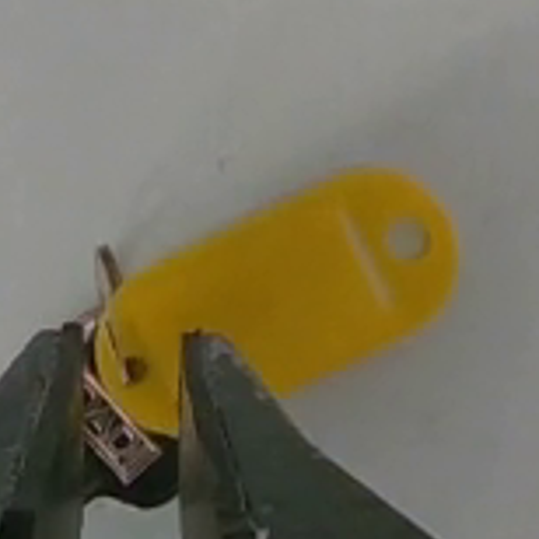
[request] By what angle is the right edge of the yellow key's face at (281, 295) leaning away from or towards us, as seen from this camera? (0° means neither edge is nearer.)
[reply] Away by 8°.
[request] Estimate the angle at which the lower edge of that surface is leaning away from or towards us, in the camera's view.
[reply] Towards by 6°.
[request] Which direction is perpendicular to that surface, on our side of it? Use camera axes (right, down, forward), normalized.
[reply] x=0.13, y=-0.12, z=-0.99
